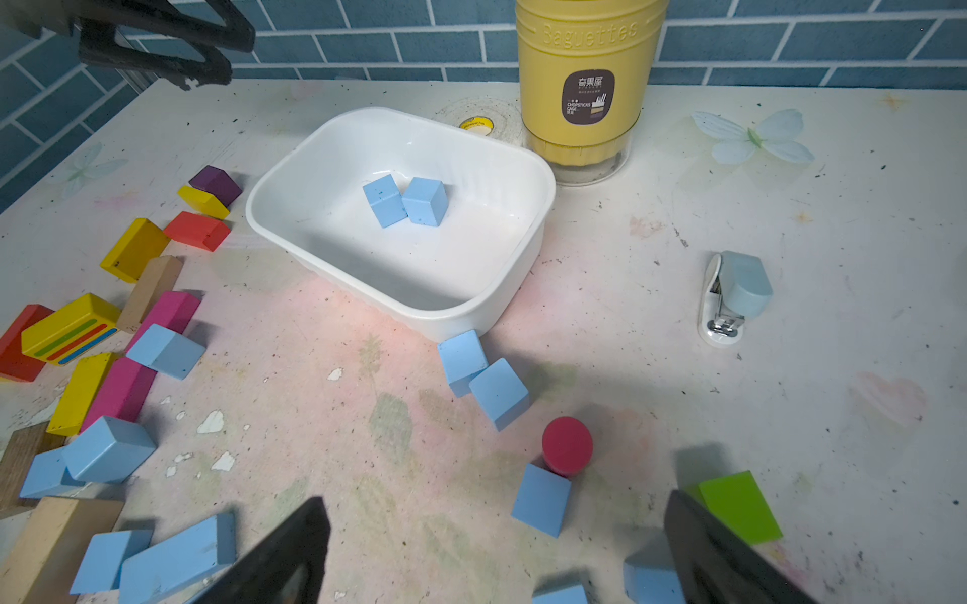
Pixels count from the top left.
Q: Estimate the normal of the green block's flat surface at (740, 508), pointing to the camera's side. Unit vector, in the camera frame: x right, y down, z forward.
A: (-0.13, -0.57, -0.81)
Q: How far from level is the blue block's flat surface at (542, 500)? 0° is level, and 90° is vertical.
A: 2 degrees
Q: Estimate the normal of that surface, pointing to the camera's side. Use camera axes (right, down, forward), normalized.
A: (-0.15, -0.52, -0.84)
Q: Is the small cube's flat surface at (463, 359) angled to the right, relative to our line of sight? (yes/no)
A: no
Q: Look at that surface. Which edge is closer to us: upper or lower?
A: the lower edge
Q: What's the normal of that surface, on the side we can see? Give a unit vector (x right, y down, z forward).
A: (-0.17, -0.49, -0.86)
